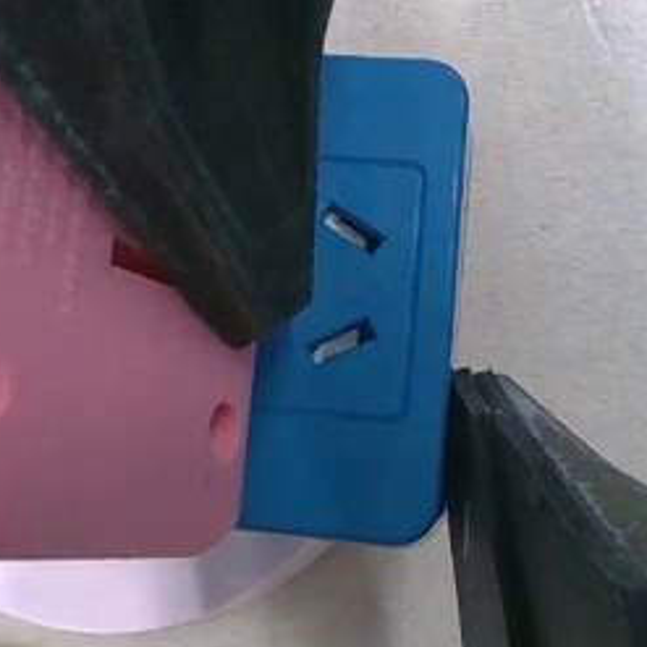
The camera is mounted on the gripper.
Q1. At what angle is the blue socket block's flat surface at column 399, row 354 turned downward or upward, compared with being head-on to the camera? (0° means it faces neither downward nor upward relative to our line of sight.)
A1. 5° up.

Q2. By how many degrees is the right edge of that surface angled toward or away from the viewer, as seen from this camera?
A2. 2° toward.

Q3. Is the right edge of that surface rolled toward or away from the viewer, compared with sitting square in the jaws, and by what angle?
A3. 8° toward.

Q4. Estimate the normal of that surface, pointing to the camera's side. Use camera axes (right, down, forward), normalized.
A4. x=-0.10, y=-0.11, z=-0.99

